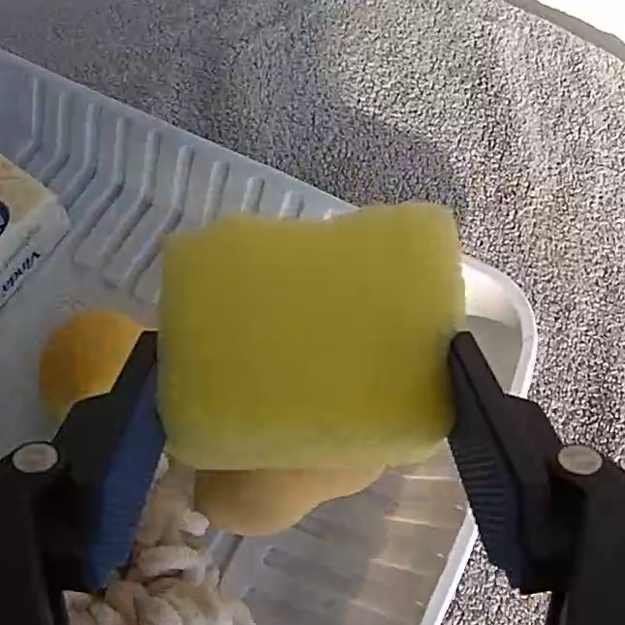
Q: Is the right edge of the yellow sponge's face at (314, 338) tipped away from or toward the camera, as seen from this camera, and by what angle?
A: Away by 3 deg.
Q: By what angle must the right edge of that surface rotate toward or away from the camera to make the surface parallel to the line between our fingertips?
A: Turn it toward the camera by 2 deg.
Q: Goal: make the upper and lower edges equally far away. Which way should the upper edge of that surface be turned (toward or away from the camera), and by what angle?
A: Turn it toward the camera by 18 deg.
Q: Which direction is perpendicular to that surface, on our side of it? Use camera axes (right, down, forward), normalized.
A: [0.04, -0.36, -0.93]
